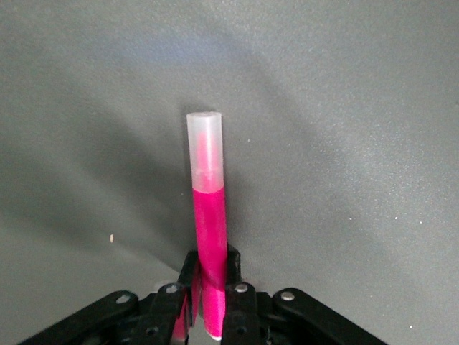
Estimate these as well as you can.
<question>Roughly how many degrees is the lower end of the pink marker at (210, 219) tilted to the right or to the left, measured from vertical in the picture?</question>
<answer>Right by 3 degrees</answer>
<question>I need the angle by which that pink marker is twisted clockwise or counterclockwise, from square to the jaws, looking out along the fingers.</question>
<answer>0 degrees</answer>
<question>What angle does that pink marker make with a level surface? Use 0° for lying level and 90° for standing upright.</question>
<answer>4 degrees</answer>
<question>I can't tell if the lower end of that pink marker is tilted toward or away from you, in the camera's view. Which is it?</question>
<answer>Away</answer>
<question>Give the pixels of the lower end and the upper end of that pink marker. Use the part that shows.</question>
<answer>(216, 339) and (205, 112)</answer>
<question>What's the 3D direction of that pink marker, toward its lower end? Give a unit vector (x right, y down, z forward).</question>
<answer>[0.02, 0.96, 0.28]</answer>
